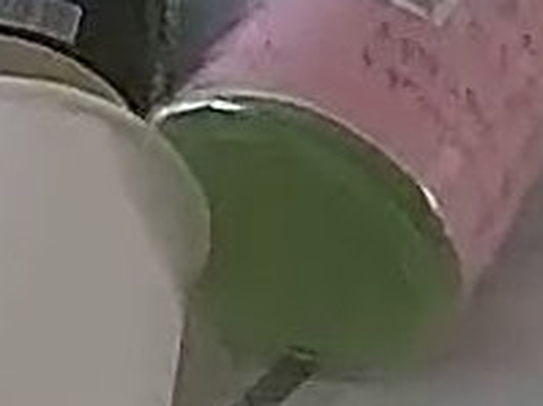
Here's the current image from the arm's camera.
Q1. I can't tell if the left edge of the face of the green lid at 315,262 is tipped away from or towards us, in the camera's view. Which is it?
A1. away

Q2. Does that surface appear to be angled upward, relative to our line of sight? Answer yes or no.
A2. no

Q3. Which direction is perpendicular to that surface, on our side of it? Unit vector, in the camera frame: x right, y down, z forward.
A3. (-0.34, 0.63, -0.69)

